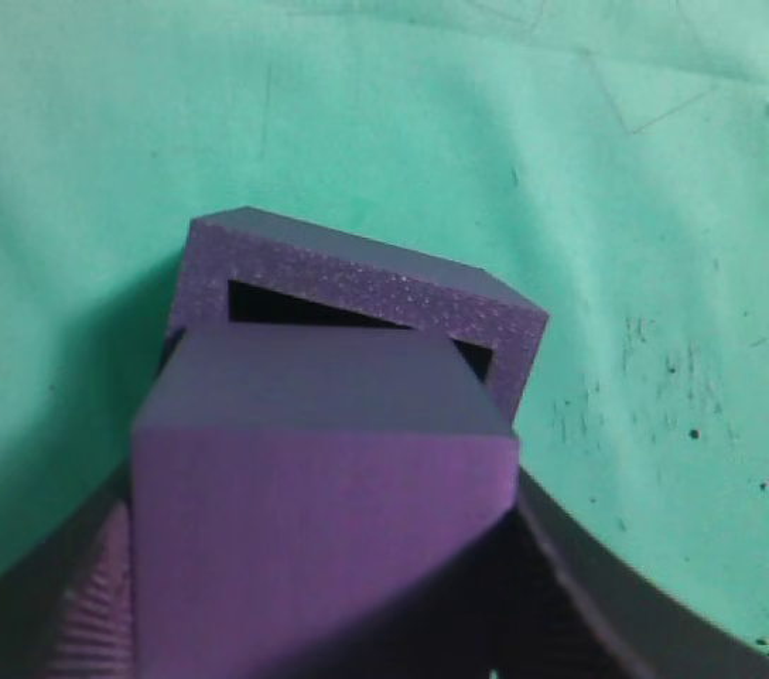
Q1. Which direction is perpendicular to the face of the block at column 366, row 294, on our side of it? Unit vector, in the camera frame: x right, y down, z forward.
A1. [0.03, 0.26, -0.97]

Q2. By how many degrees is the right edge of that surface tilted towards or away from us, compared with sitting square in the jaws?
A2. 5° towards

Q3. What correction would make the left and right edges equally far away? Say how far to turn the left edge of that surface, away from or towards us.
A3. 0°

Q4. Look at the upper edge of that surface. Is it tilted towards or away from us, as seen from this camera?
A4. towards

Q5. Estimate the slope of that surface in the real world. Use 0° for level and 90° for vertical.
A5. 5°

